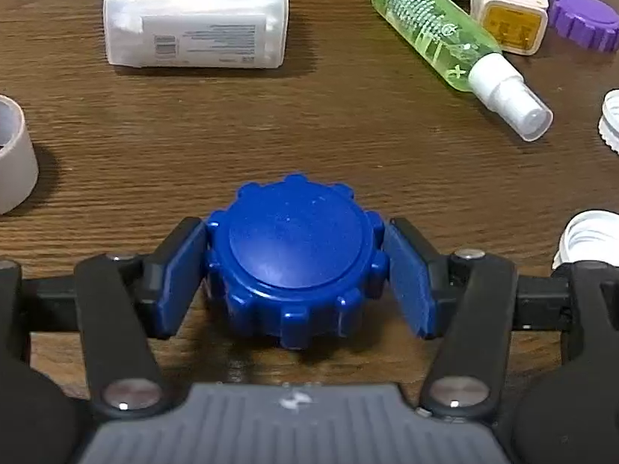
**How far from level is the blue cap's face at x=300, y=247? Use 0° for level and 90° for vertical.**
5°

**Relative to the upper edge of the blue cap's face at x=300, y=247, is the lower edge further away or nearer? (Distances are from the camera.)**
Nearer

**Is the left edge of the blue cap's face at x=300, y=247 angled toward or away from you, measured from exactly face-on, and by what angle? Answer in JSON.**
{"direction": "toward", "degrees": 1}

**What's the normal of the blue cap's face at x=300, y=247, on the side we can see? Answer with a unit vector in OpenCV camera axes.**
(0.02, -0.60, -0.80)

